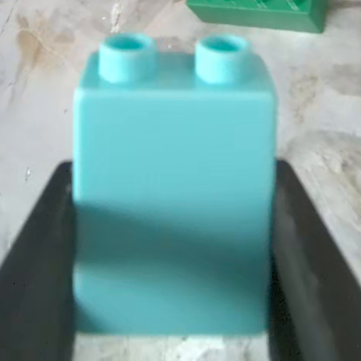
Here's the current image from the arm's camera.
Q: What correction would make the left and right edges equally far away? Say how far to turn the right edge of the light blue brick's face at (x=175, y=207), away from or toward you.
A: Turn it 1 degree away from me.
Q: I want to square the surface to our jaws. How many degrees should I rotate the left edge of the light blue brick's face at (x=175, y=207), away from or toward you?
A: 0 degrees.
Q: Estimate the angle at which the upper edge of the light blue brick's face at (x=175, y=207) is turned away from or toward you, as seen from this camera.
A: 34 degrees toward me.
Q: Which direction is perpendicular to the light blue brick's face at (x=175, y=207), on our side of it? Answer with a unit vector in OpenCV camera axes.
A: [0.00, 0.53, -0.85]
